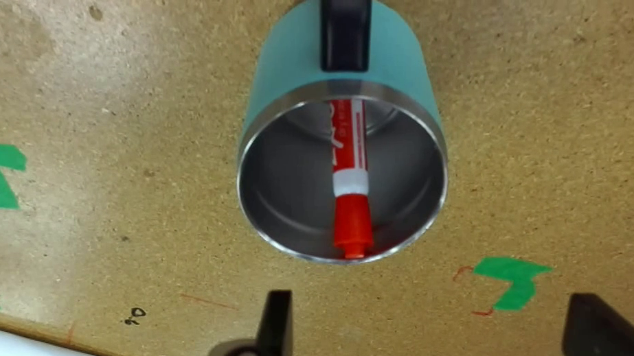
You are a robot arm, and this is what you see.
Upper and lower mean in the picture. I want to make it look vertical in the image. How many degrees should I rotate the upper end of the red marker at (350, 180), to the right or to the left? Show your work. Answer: Ends: upper (345, 99); lower (354, 258)
Result: Turn it to the right by 3 degrees
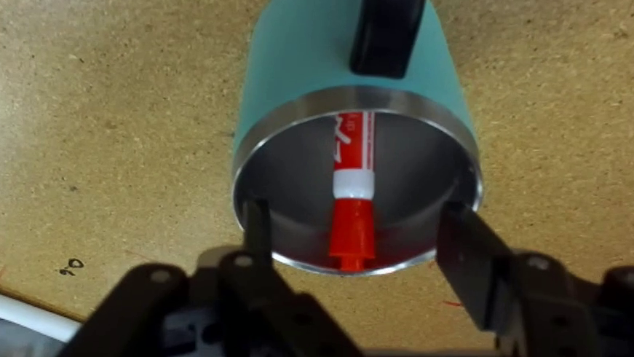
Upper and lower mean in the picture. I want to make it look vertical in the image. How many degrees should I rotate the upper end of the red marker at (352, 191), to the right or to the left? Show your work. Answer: Ends: upper (354, 112); lower (351, 271)
Result: Turn it to the left by 1 degree
